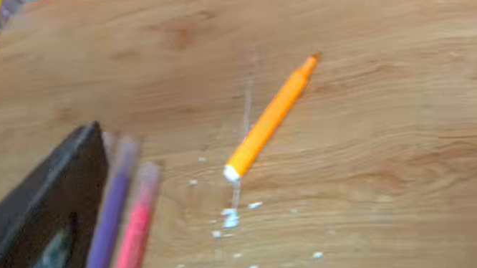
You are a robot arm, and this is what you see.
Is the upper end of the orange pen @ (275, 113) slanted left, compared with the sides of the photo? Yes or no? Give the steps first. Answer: Ends: upper (317, 53); lower (228, 179)
Result: no
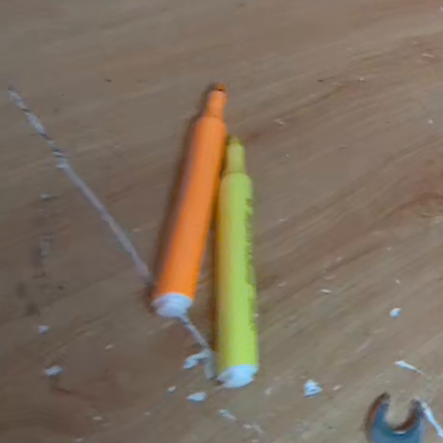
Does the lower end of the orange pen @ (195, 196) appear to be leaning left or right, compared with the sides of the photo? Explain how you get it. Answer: Ends: lower (169, 317); upper (220, 84)
Result: left
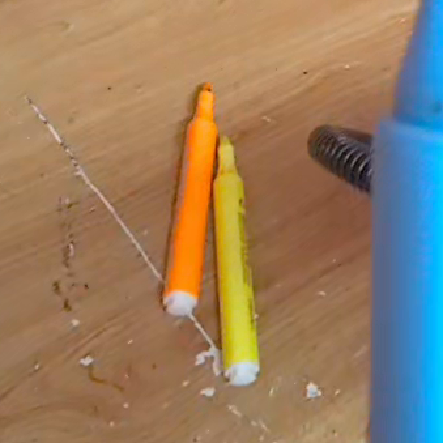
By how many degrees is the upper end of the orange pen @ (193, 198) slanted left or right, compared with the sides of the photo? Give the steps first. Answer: Ends: upper (209, 84); lower (177, 316)
Result: 8° right
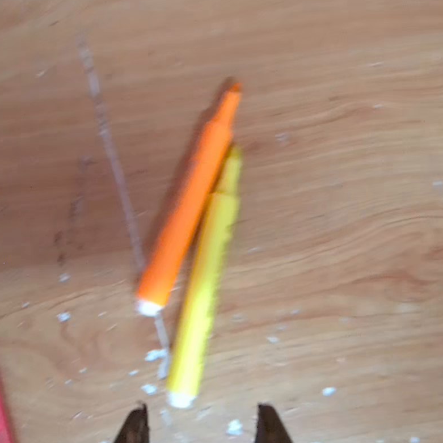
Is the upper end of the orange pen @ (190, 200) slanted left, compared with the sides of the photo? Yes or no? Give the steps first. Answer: Ends: upper (237, 83); lower (144, 315)
Result: no
